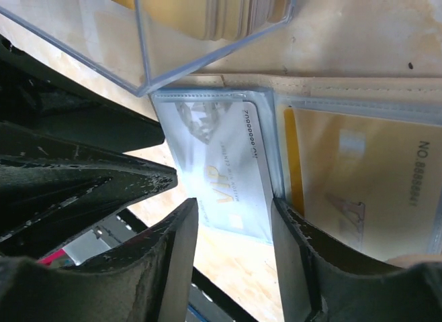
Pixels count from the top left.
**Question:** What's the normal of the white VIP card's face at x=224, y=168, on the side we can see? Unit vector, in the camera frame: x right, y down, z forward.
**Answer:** (-0.56, 0.55, -0.62)

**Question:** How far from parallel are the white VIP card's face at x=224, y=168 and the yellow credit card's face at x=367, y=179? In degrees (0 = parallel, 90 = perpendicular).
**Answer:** 6°.

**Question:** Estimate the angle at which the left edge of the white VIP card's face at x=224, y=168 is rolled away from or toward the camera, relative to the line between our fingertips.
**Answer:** 31° away from the camera.

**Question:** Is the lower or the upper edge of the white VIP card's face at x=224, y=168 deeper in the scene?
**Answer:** The lower edge.

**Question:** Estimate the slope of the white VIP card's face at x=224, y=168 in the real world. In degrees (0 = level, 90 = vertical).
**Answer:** 7°.

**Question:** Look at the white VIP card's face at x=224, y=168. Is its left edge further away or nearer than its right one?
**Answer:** Further away.

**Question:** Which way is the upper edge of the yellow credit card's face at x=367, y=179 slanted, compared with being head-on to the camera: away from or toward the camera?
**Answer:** Toward the camera.

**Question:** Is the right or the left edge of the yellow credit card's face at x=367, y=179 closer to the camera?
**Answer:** The right edge.

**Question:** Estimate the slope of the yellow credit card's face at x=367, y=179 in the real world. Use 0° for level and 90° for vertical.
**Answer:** 3°.

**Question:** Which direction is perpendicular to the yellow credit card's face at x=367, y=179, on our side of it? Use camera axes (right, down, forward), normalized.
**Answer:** (-0.63, 0.47, -0.62)

